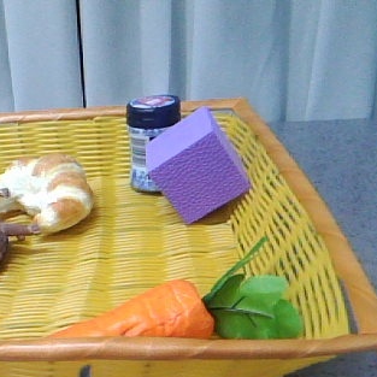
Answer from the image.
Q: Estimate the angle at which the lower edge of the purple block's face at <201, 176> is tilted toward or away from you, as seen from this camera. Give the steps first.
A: Normal (right, down, forward): [0.09, 0.45, -0.89]
Result: 26° away.
